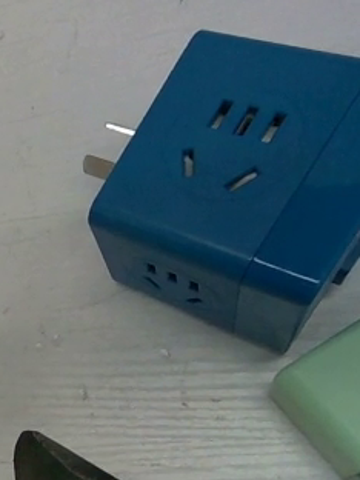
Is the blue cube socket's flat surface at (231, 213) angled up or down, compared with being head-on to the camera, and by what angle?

23 deg up

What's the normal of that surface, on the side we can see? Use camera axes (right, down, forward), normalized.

(-0.04, -0.37, -0.93)

